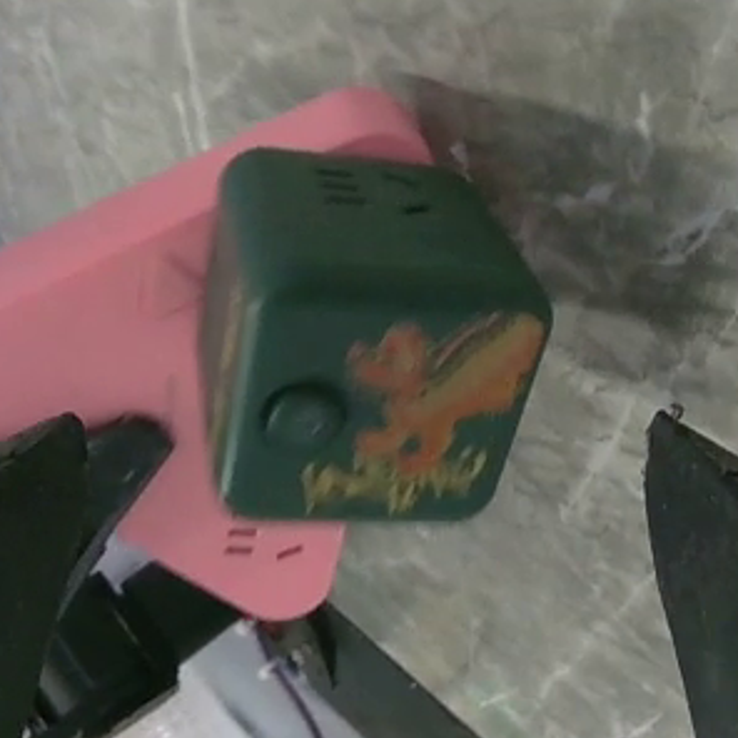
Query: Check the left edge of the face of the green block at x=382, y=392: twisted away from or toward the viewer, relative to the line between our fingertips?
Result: toward the viewer
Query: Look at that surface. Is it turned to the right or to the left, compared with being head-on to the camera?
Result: to the right
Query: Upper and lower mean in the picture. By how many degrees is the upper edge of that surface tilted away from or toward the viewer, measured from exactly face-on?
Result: 37 degrees toward the viewer
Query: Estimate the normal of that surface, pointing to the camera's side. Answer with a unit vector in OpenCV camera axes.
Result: (0.14, 0.58, -0.81)
